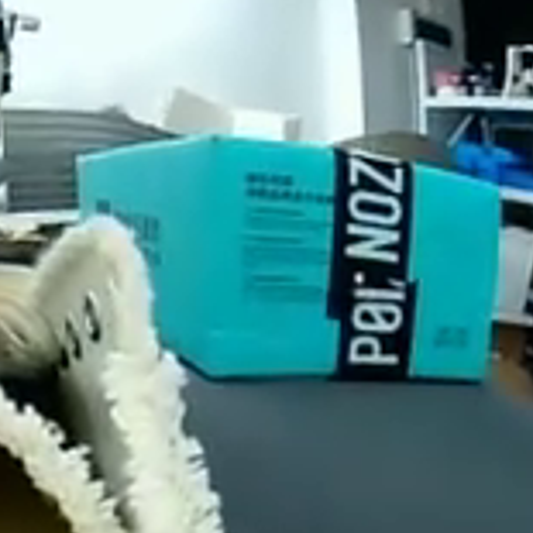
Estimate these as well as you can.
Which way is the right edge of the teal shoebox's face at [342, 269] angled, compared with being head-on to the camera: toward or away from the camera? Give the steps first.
Normal (right, down, forward): (0.44, 0.14, -0.89)
Result: away from the camera
